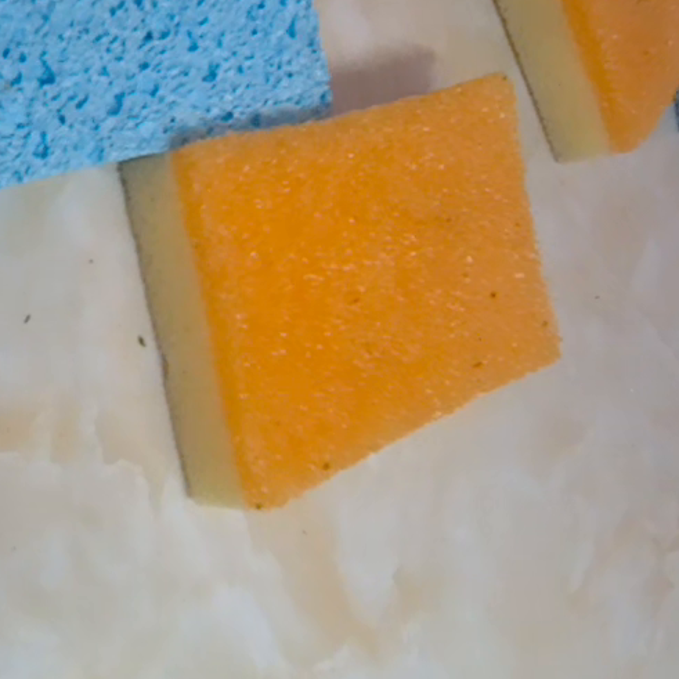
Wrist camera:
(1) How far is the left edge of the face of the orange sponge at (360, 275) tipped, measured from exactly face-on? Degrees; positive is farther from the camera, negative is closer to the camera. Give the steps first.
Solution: Normal (right, down, forward): [0.80, -0.06, -0.60]
Result: -54
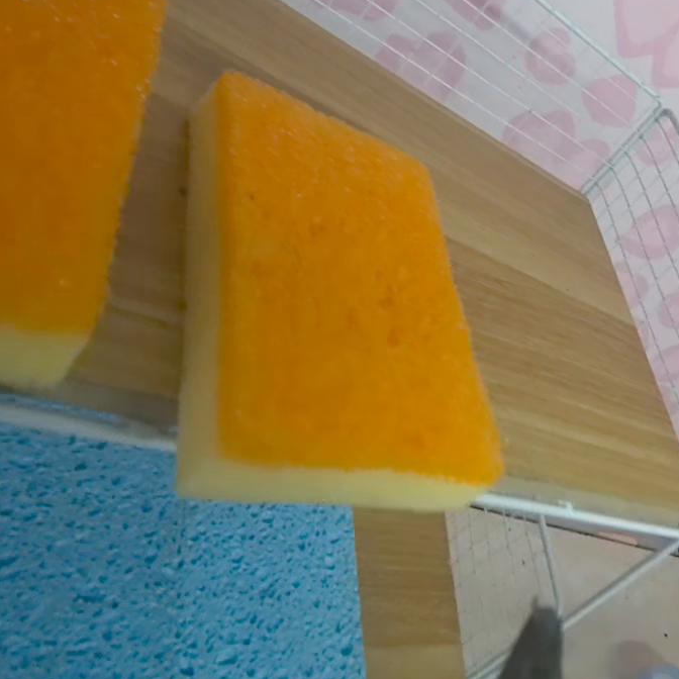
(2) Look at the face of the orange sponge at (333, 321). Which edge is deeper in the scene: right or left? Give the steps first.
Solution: Normal (right, down, forward): [0.47, -0.55, -0.69]
Result: right
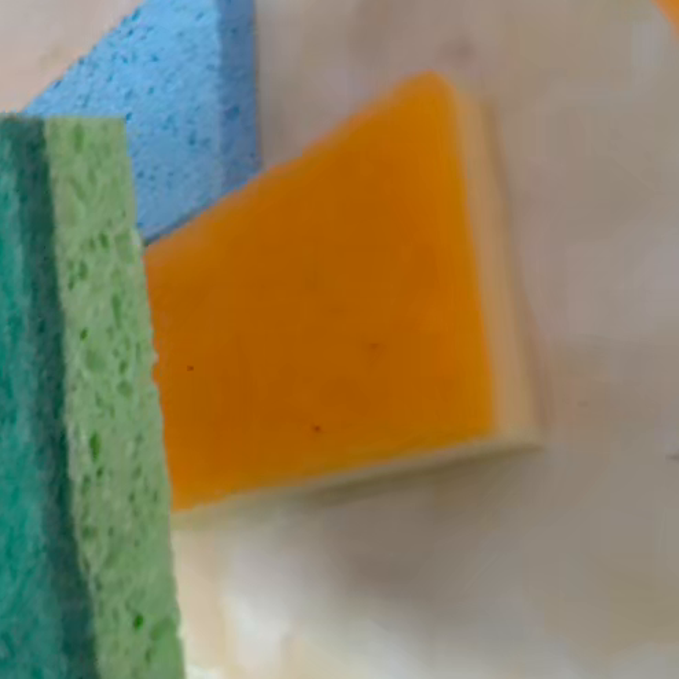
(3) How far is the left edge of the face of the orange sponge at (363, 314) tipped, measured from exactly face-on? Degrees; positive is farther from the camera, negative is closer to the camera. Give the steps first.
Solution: Normal (right, down, forward): [-0.64, -0.18, -0.75]
Result: 40
